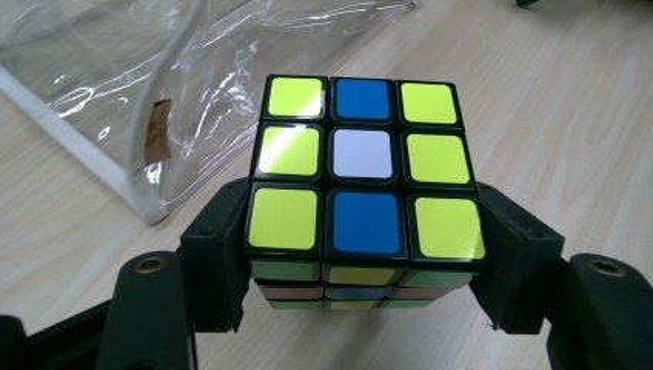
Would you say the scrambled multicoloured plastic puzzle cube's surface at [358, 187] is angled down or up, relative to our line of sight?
up

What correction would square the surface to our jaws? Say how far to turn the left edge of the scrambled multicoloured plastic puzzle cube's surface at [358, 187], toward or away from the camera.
turn it away from the camera by 1°

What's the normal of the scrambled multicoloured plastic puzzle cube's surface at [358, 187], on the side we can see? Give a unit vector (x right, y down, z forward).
[0.02, -0.49, -0.87]

